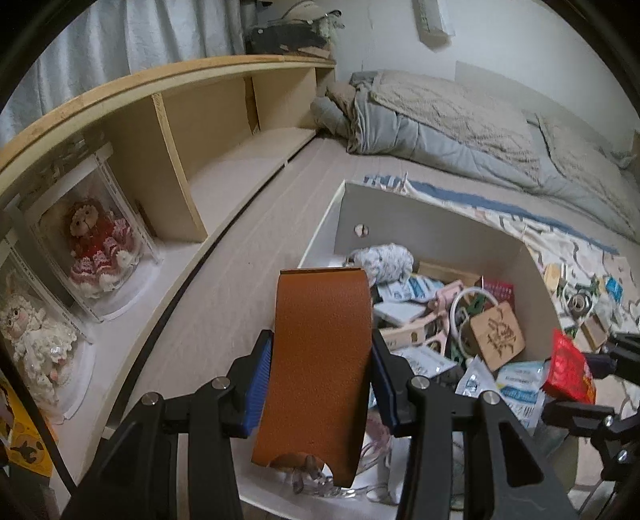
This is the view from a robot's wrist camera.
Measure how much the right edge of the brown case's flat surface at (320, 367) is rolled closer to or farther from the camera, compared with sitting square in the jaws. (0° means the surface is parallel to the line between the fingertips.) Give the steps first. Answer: Normal (right, down, forward): x=-0.05, y=-0.41, z=-0.91
Line between the fingertips: x=1.00, y=0.01, z=0.02
Result: closer by 4 degrees
